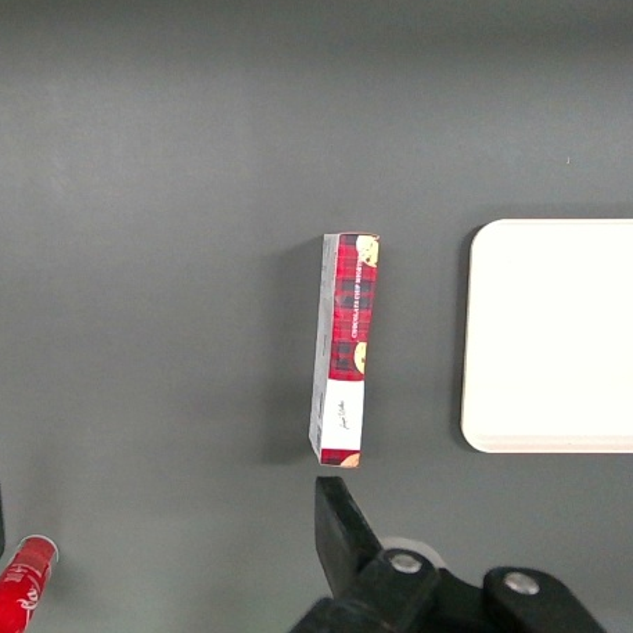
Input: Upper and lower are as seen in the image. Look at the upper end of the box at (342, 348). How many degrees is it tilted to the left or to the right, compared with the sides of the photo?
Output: 4° to the right.
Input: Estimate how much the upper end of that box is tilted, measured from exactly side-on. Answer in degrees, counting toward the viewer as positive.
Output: 10
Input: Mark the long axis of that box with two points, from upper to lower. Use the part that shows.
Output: (350, 232) and (332, 465)
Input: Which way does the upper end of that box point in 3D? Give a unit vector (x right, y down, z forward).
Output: [0.07, -0.99, -0.11]
